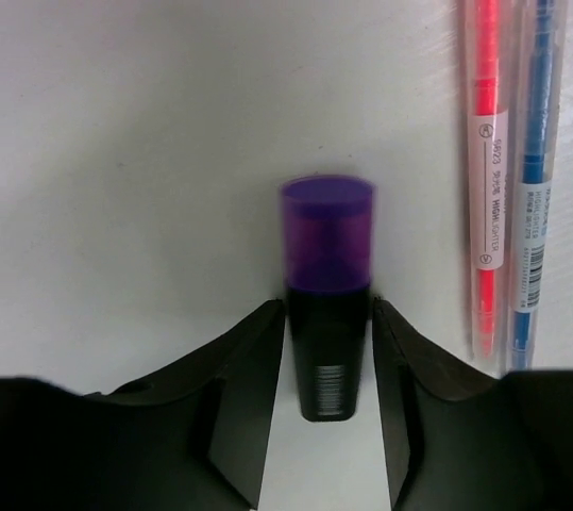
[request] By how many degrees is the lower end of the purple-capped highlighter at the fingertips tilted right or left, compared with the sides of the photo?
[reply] right by 1°
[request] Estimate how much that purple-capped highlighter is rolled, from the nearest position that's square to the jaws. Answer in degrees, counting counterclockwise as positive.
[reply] 0
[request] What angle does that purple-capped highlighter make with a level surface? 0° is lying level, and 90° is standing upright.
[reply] 3°
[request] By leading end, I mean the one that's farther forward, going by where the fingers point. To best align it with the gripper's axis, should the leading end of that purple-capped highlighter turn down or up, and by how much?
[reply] turn it down by 71°
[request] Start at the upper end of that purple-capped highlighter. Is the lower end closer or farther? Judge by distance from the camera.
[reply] farther
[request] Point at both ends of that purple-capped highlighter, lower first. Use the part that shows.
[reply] [330, 420] and [324, 176]
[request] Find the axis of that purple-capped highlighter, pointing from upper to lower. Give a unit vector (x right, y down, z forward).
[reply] [0.07, 0.86, 0.51]
